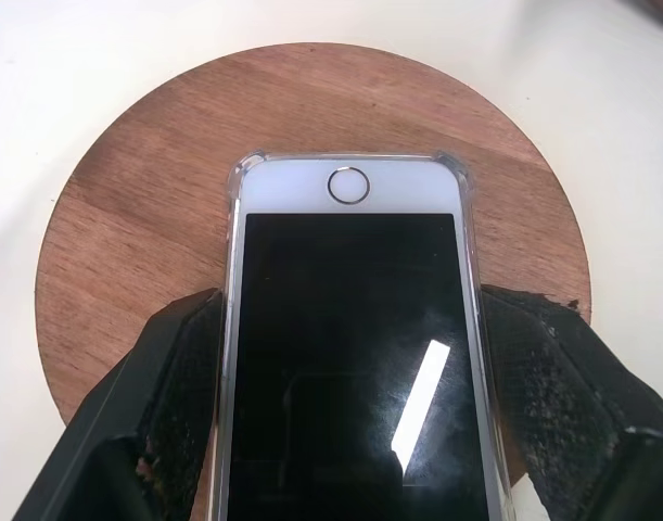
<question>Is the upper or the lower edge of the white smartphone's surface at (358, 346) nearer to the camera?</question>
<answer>Lower.</answer>
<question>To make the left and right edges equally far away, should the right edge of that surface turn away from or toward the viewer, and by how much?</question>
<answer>Turn it 4 degrees toward the viewer.</answer>
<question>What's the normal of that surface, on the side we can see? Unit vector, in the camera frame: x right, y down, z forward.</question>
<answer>[0.02, -0.40, -0.92]</answer>
